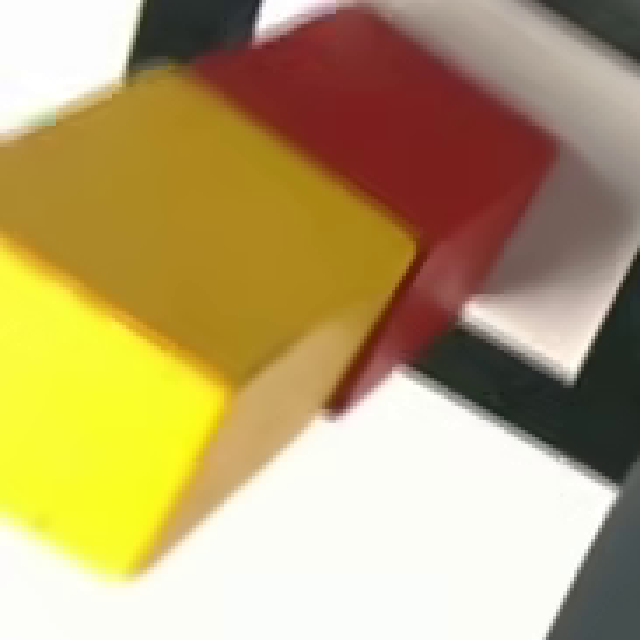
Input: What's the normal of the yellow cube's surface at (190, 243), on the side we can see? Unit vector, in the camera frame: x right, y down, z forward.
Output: x=0.33, y=-0.64, z=-0.70
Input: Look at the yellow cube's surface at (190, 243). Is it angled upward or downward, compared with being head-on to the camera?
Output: upward
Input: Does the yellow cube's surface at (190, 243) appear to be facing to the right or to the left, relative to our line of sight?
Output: to the right
